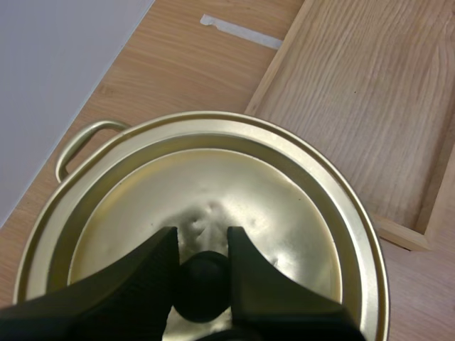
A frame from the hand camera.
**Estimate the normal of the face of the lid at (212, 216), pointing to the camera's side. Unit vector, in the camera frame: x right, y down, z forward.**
(-0.04, -0.16, -0.99)

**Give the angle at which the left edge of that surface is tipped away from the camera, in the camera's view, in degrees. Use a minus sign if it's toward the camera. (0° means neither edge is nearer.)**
5

